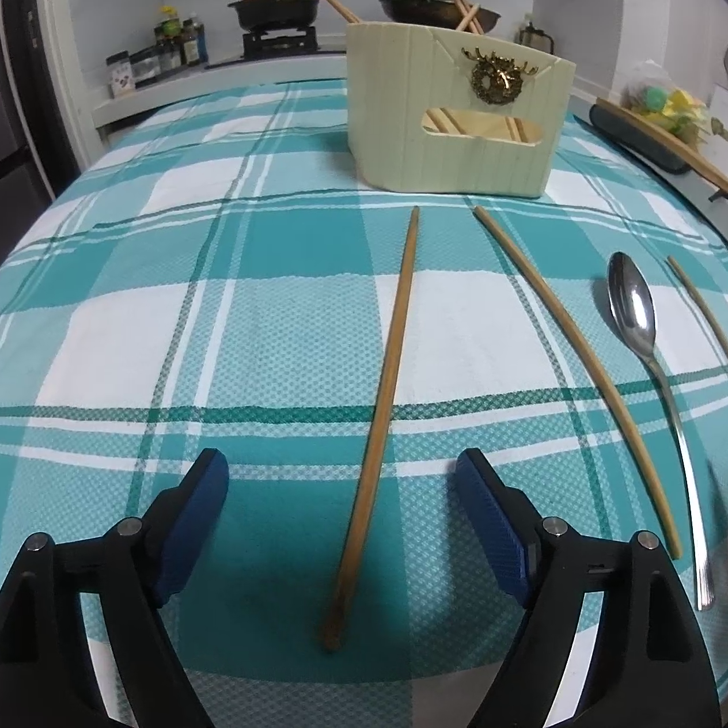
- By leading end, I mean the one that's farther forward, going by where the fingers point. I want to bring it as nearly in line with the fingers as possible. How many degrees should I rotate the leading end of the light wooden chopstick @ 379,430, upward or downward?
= Turn it down by 39 degrees.
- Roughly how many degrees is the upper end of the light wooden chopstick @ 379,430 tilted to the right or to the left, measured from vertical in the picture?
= Right by 11 degrees.
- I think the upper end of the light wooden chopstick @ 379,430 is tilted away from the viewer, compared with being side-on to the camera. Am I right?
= Yep.
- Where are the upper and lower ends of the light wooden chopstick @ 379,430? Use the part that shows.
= 415,206 and 328,650
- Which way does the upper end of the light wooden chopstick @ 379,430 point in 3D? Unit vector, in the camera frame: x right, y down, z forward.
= x=0.18, y=-0.79, z=0.58
